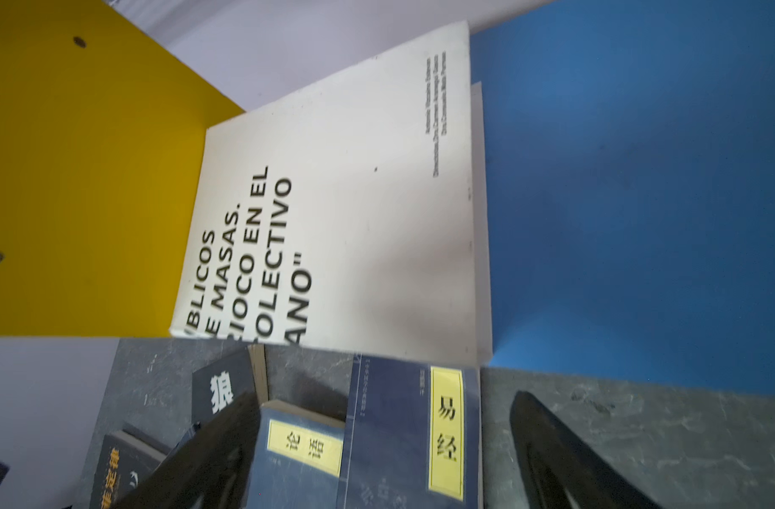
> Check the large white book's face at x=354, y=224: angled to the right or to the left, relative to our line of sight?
left
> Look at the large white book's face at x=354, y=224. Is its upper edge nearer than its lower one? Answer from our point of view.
nope
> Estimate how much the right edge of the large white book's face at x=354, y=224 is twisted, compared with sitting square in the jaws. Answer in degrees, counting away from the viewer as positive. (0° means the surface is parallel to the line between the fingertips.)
-29
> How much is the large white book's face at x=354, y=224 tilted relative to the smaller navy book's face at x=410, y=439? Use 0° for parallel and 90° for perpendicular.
9 degrees
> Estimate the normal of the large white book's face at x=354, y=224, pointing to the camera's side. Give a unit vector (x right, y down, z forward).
x=-0.47, y=-0.20, z=-0.86
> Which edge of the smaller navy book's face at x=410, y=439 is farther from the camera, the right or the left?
the left edge
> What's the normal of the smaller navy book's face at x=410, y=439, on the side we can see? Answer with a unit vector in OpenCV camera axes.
x=-0.38, y=-0.34, z=-0.86
